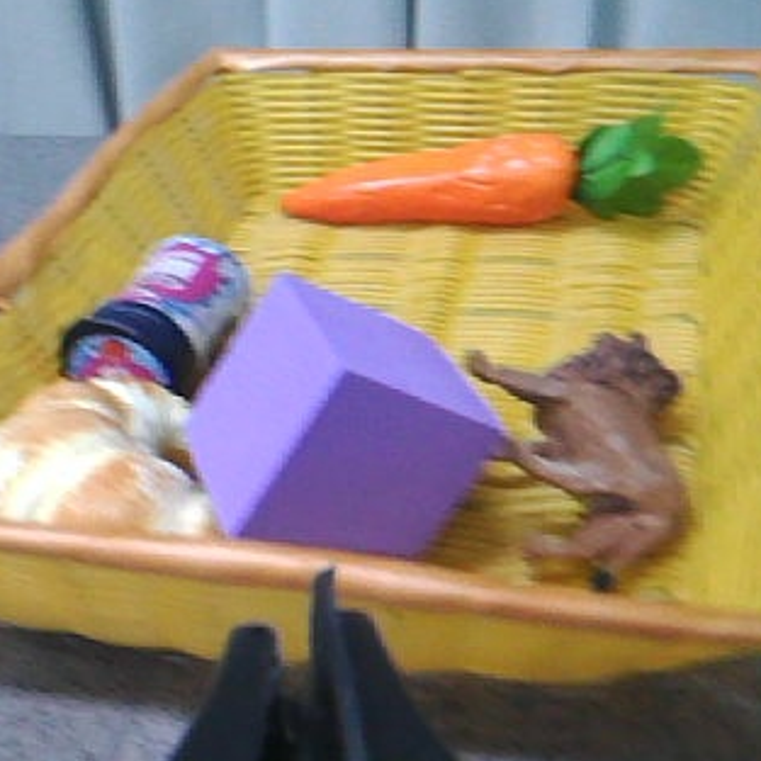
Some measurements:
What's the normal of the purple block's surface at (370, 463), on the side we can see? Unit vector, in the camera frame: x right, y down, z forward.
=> x=0.36, y=0.47, z=-0.81
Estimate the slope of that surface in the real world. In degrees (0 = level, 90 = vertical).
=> 89 degrees
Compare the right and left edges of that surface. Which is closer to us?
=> left
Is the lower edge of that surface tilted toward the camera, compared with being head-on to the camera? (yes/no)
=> no
